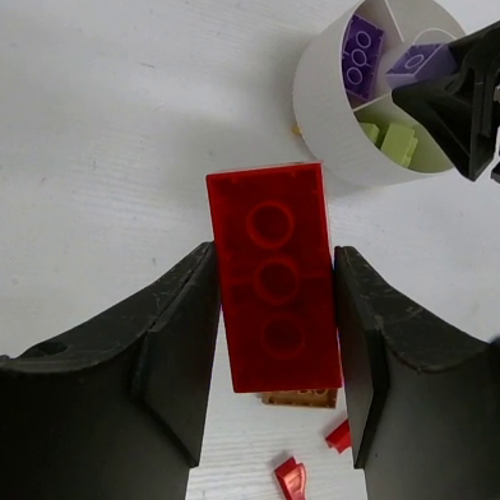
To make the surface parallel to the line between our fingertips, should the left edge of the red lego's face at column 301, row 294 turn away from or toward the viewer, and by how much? turn it toward the viewer by 4 degrees
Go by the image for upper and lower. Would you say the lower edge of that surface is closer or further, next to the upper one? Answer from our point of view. further
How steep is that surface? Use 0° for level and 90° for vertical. 35 degrees
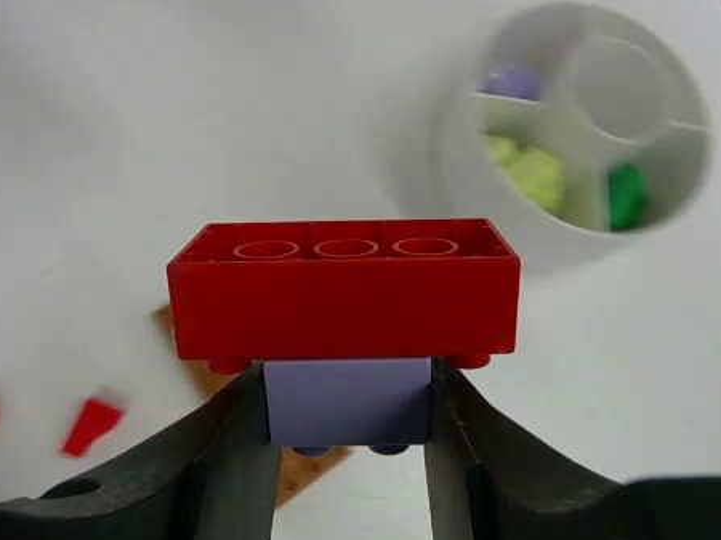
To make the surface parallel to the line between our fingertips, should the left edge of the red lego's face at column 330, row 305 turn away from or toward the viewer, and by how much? turn it away from the viewer by 1 degree
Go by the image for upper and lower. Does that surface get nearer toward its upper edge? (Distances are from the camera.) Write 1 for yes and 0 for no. 1
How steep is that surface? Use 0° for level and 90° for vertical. 35 degrees
